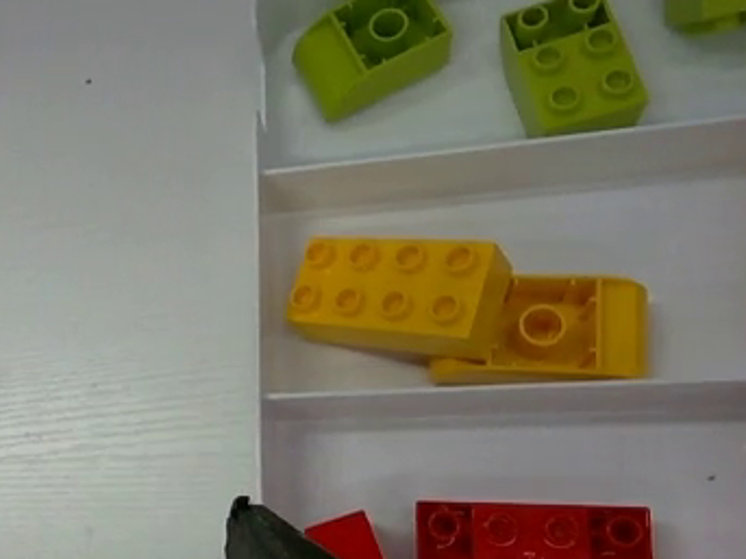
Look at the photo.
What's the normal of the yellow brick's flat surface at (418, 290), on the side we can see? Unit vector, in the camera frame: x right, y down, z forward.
[-0.37, -0.41, -0.84]
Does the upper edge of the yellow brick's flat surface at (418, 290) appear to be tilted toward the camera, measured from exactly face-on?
No.
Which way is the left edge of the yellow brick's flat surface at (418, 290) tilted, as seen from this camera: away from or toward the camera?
Away from the camera.
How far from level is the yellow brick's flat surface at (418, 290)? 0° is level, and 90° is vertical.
21 degrees.
